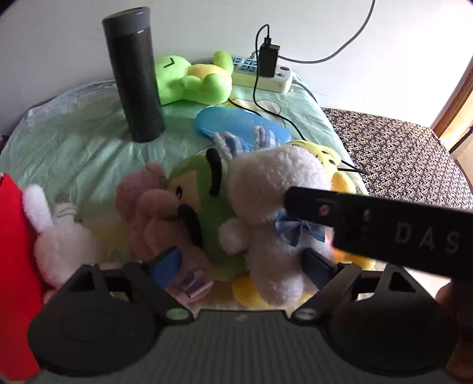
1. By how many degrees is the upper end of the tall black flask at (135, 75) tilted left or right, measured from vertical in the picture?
11° left
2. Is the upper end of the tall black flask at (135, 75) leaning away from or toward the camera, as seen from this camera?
Toward
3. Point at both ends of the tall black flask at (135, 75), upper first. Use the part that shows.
(126, 10) and (150, 140)
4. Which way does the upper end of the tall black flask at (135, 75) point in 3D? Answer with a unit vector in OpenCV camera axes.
x=0.07, y=-0.56, z=-0.83
